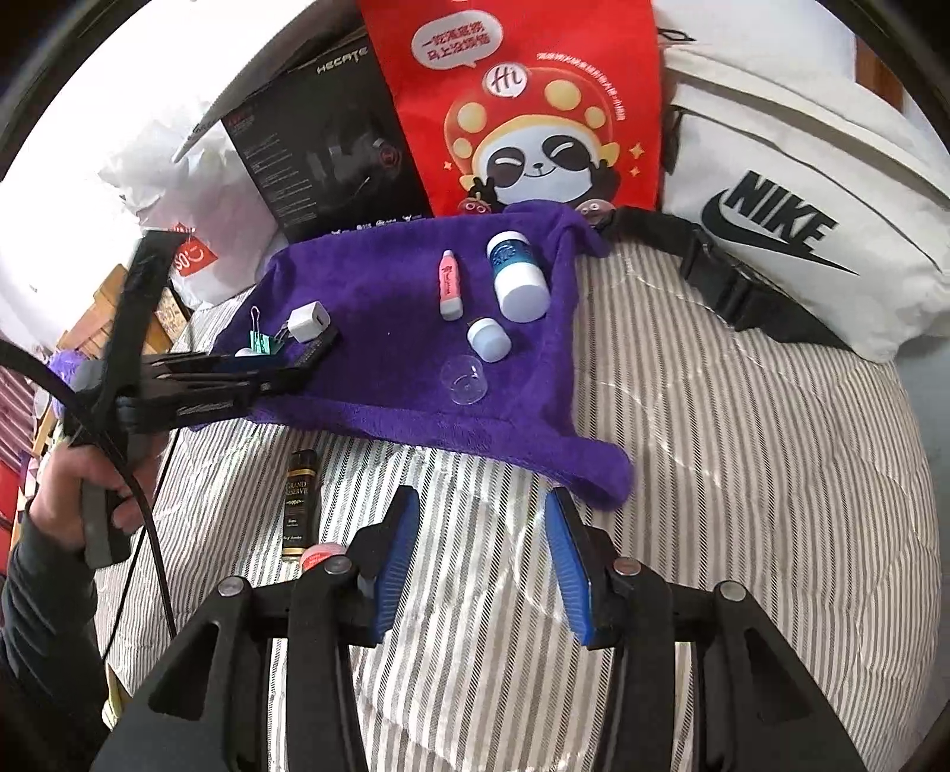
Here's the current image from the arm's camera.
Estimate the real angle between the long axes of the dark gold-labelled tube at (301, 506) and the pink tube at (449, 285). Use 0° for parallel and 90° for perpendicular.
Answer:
1°
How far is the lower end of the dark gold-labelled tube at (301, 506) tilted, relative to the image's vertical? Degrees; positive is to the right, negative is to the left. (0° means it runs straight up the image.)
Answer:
-4
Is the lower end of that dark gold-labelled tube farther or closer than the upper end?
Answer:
Closer
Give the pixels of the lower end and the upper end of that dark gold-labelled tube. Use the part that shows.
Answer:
(299, 563) and (306, 448)
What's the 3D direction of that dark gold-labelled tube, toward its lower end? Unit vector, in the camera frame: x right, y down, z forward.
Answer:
[0.10, 0.81, -0.58]
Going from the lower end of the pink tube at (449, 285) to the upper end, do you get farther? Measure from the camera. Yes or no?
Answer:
Yes
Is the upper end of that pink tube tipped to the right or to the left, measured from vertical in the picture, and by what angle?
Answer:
3° left
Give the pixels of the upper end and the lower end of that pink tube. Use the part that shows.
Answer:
(447, 250) and (451, 321)
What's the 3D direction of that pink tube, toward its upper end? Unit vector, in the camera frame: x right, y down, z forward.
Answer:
[-0.09, -0.81, 0.58]
